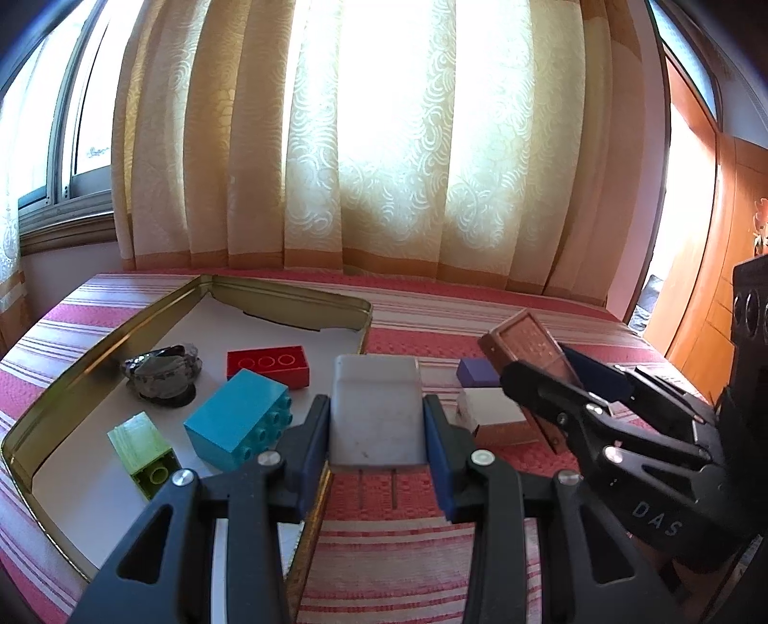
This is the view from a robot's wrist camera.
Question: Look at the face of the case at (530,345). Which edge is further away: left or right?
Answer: The right edge.

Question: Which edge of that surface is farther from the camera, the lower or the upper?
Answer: The upper edge.

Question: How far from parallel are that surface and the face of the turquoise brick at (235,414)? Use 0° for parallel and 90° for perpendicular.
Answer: 28°.

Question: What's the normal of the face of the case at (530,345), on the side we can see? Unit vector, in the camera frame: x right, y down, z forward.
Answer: (0.27, -0.56, -0.78)

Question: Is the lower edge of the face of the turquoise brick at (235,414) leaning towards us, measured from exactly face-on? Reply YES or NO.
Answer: YES

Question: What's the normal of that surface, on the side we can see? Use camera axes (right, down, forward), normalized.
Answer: (0.16, -0.89, -0.44)

